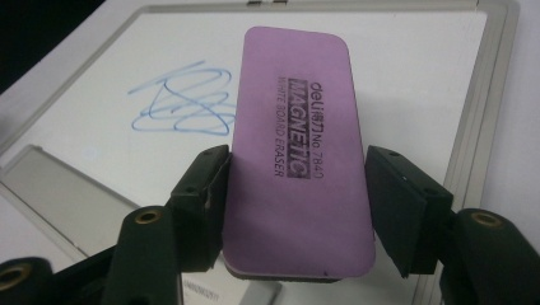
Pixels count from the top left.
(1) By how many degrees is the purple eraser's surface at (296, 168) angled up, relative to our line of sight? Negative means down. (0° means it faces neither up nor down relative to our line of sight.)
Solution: 21
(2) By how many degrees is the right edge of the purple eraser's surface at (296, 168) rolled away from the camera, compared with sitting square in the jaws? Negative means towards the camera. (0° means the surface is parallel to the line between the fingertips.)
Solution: 2
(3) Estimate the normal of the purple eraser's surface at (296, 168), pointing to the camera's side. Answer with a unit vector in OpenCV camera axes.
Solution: (0.05, -0.41, -0.91)
